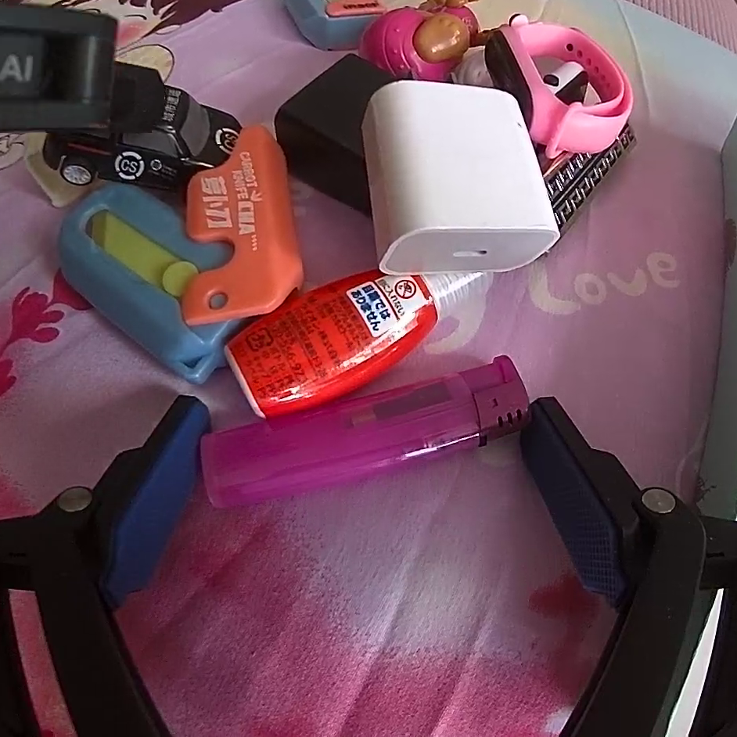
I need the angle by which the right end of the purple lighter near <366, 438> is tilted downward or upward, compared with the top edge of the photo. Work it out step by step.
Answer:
Ends: right <525, 387>; left <203, 476>
Result: Upward by 15°.
